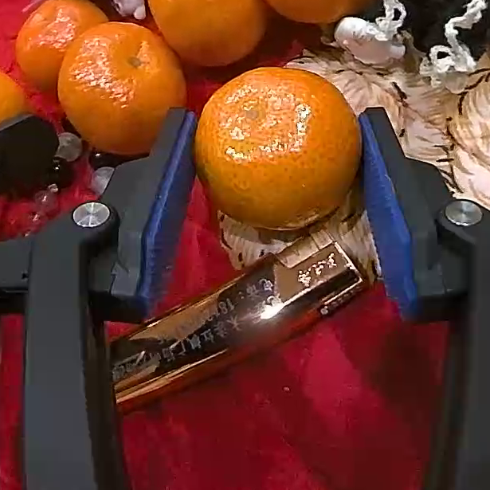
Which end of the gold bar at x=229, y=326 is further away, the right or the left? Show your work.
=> Ends: left x=103, y=381; right x=349, y=256
Axis, right to left (right, down, forward): [-0.84, 0.52, 0.14]
Result: left
